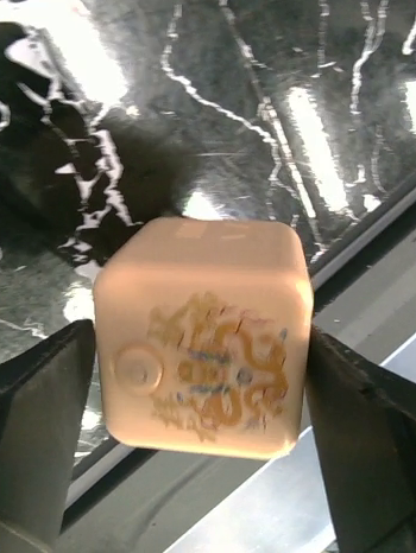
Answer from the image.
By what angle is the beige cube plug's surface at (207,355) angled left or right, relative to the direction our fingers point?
Left by 6°.
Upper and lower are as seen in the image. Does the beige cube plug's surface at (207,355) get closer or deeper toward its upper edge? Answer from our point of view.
Closer.
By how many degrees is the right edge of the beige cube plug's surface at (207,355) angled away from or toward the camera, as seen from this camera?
Toward the camera by 5°.
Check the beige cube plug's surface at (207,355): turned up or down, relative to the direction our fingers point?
Up.
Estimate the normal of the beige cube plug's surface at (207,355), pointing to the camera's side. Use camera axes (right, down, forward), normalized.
(-0.08, 0.31, -0.95)
